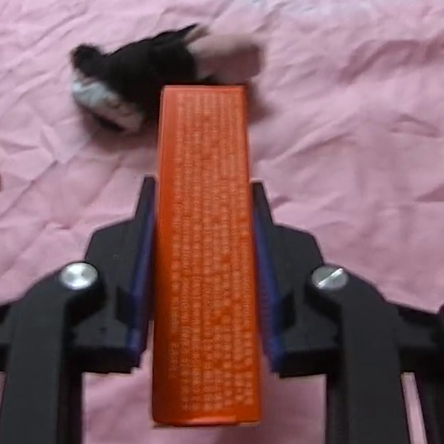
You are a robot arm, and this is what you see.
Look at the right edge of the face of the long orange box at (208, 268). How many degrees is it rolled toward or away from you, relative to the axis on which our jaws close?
away by 1 degree

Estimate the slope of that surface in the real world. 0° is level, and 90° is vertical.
13 degrees

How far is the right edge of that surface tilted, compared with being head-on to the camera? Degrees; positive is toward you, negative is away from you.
-2

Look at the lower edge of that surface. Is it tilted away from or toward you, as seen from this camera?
toward

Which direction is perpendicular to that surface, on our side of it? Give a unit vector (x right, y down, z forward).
x=0.06, y=-0.34, z=-0.94

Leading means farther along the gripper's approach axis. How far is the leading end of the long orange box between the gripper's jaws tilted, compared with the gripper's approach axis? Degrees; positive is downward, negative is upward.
-39

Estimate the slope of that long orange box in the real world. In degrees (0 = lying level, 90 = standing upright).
8 degrees

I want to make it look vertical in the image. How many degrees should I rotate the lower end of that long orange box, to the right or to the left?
turn it left by 1 degree

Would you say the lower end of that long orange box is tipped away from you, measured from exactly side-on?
no

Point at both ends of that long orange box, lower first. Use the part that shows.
(208, 426) and (203, 86)

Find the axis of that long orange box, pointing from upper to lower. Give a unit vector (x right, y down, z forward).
x=0.03, y=0.94, z=-0.33

